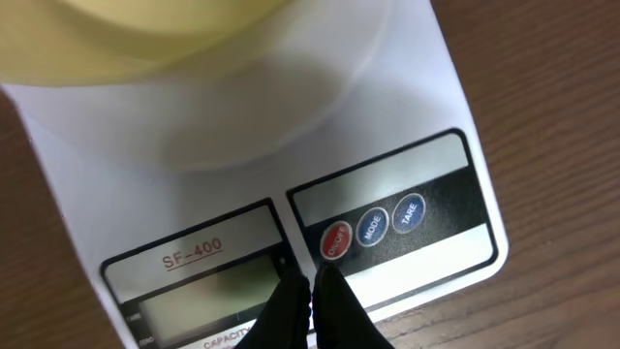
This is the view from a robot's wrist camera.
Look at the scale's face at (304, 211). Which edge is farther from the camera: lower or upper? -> the lower edge
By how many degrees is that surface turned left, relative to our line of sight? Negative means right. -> -2
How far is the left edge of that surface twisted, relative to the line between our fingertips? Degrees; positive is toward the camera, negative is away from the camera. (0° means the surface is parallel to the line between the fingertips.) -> 3
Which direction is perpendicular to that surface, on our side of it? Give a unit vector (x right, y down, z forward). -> x=0.04, y=0.12, z=-0.99
